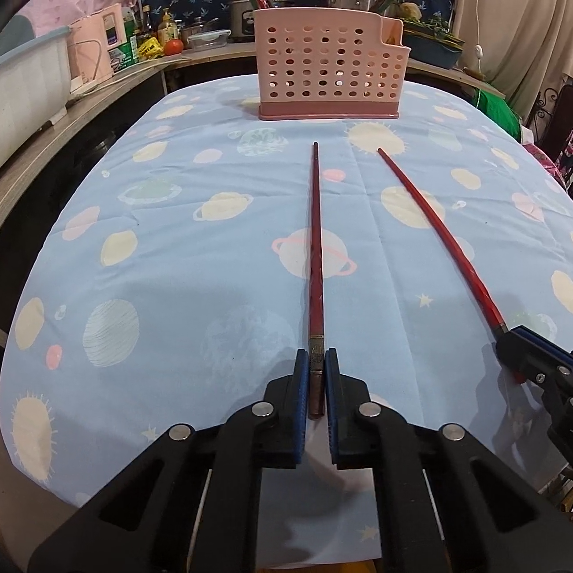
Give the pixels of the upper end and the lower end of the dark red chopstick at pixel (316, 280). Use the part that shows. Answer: (315, 142) and (316, 418)
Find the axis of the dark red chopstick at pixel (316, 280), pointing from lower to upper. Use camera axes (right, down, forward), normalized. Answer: [0.06, -0.84, 0.55]
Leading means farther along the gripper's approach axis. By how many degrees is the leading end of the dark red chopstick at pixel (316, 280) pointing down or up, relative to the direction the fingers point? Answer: 41 degrees up.
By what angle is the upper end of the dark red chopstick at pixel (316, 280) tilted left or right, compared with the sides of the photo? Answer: 0 degrees.
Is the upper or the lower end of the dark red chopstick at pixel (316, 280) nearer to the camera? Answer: Lower.
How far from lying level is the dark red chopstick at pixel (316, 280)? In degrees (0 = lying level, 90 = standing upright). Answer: 1 degree.
